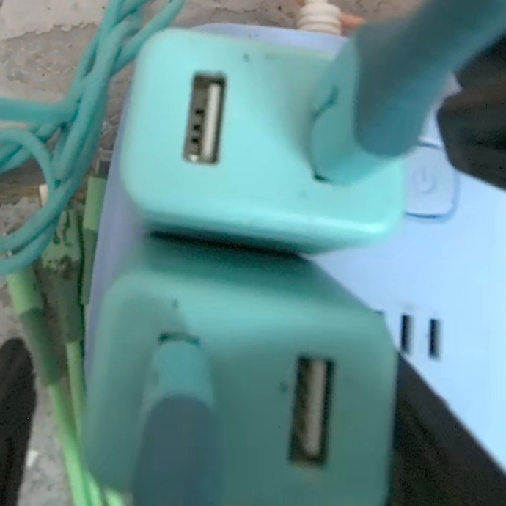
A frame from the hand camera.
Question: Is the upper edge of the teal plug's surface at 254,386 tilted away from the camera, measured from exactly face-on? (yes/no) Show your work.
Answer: Normal (right, down, forward): x=0.13, y=0.17, z=-0.98
Result: no

